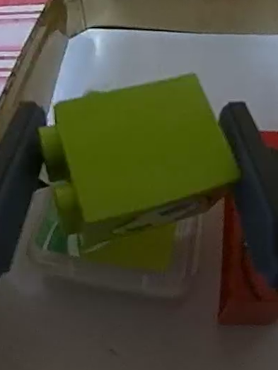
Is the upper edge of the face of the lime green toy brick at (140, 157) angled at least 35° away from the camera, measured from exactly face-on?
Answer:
No.
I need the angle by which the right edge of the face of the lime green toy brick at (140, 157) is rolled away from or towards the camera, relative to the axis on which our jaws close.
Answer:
2° away.
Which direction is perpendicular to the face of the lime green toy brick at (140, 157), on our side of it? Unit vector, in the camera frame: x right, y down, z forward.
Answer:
(0.07, -0.30, -0.95)
